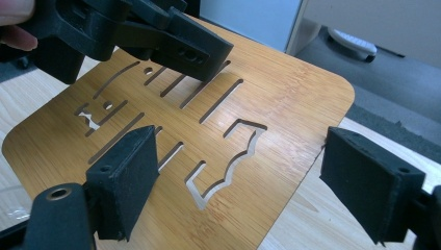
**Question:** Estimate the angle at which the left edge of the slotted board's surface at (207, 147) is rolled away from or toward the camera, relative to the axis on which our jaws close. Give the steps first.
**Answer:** Normal (right, down, forward): (-0.13, -0.48, -0.87)
Line between the fingertips: (1.00, 0.01, 0.01)
Result: Away by 8°.

